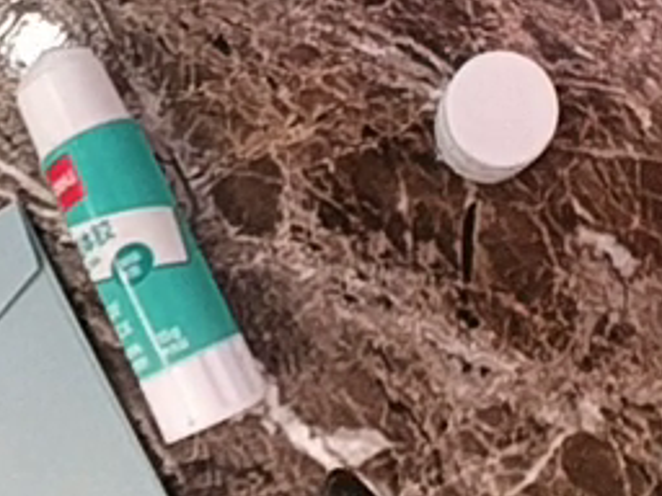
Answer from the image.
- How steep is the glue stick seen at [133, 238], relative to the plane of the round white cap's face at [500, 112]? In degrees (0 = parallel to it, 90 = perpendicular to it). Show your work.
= Ends: upper [47, 52]; lower [219, 423]
Axis, lower to upper (right, down, forward): x=-0.46, y=-0.89, z=0.06
Other normal: x=-0.08, y=-0.04, z=-1.00
Result: 0°.
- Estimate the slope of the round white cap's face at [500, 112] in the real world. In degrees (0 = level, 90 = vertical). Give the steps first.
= Normal (right, down, forward): x=-0.08, y=-0.04, z=-1.00
Up: x=-0.03, y=-0.05, z=-1.00
Result: 3°.
